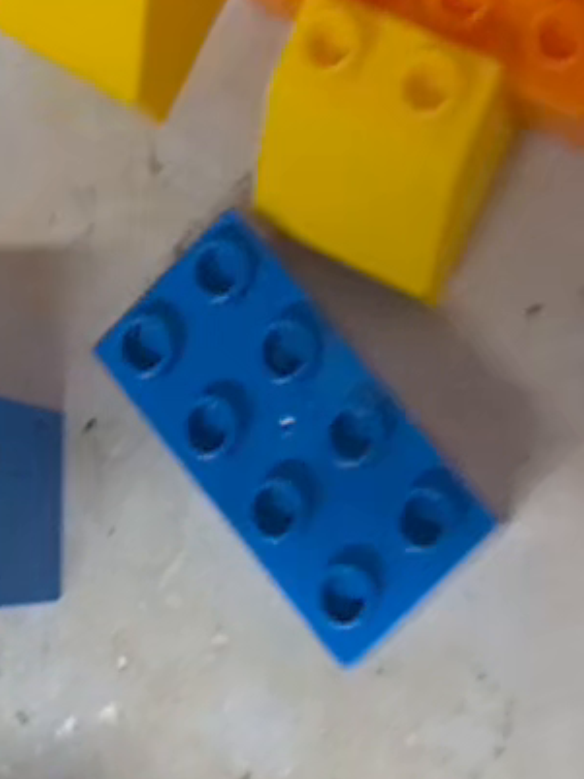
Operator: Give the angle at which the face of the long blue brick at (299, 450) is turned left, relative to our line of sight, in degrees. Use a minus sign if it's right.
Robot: 13
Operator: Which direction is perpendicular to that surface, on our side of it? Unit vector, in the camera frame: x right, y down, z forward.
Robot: x=-0.23, y=-0.13, z=-0.96
